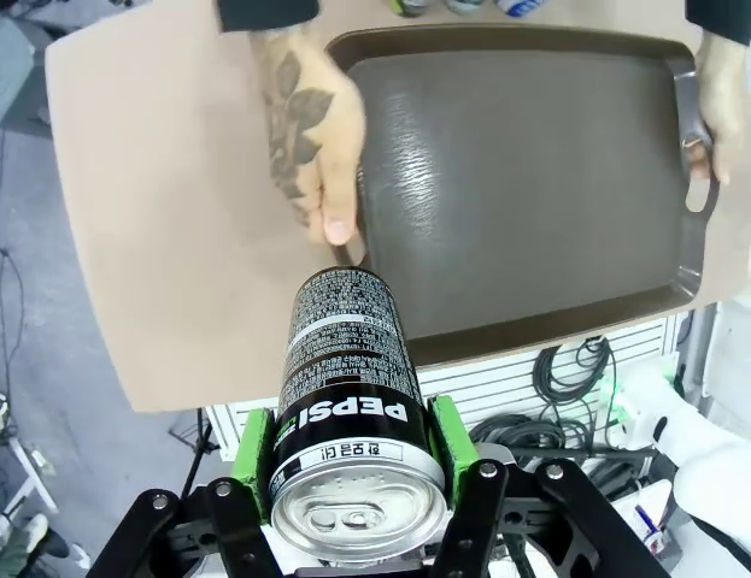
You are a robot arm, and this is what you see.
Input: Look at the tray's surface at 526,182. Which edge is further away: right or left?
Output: Right
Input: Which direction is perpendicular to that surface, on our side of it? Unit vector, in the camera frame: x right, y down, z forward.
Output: [0.11, 0.34, -0.94]
